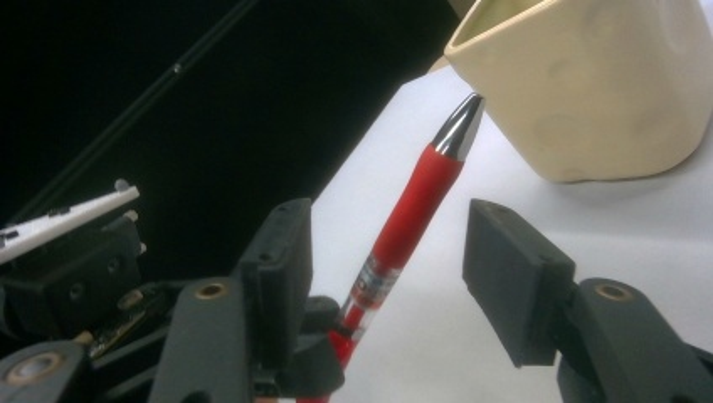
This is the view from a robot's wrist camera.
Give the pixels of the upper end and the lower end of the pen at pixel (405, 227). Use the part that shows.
(478, 95) and (331, 358)
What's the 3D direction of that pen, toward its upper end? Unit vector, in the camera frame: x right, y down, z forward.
[0.45, -0.87, -0.20]
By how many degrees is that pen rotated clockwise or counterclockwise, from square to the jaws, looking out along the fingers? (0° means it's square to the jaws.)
27° clockwise
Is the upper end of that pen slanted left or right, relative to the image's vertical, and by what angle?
29° right
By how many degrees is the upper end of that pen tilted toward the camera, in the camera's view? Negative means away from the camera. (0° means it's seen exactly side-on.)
13
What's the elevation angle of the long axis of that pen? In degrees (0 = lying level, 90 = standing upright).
18°
